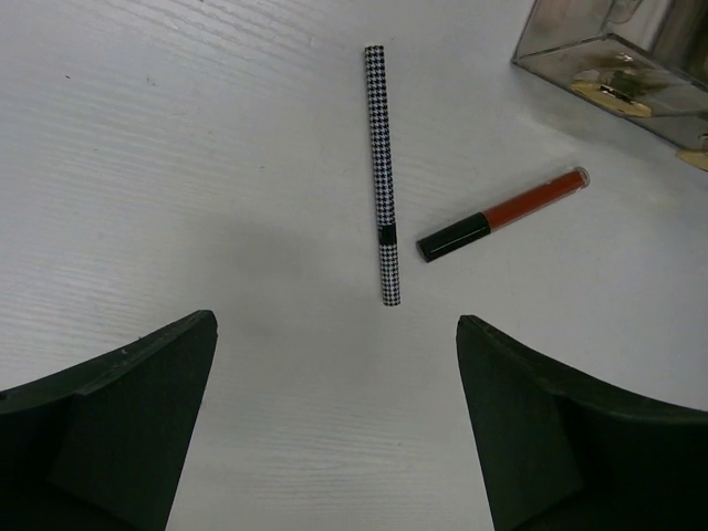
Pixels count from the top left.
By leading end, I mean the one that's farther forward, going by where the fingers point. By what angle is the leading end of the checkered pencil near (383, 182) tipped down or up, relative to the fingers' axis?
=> up by 57 degrees
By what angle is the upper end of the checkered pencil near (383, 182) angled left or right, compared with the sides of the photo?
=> left by 4 degrees
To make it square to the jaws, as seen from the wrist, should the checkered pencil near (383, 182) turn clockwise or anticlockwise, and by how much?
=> turn it clockwise by 7 degrees
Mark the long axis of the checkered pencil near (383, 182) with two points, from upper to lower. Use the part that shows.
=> (373, 46) and (392, 306)
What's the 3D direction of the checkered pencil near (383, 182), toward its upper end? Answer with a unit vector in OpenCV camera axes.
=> x=-0.09, y=-0.95, z=-0.29
